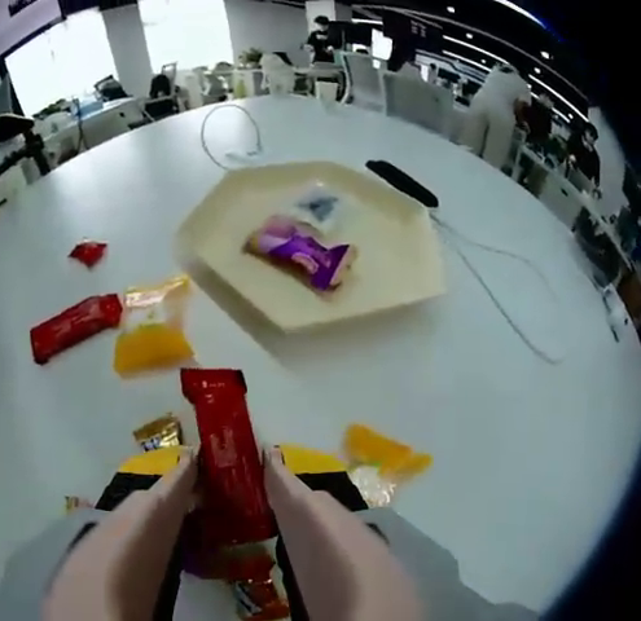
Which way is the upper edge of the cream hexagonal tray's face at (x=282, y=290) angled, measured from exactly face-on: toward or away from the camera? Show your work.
Normal (right, down, forward): (0.13, -0.58, -0.80)
Result: Away from the camera.
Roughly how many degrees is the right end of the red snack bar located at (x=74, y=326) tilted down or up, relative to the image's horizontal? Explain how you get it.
Ends: right (x=120, y=303); left (x=29, y=349)
Result: 27° up.
